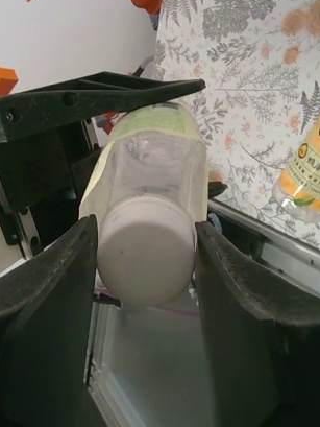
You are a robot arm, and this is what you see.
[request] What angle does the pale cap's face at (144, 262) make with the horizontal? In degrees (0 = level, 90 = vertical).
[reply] 58°
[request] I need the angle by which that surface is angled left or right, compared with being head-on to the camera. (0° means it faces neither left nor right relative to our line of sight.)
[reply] 3° left
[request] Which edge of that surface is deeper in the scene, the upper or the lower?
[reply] the lower edge
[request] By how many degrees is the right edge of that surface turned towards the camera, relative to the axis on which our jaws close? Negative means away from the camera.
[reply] 2
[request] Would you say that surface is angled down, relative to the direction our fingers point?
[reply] no
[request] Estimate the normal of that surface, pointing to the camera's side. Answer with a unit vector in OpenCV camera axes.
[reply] x=-0.01, y=0.17, z=-0.99
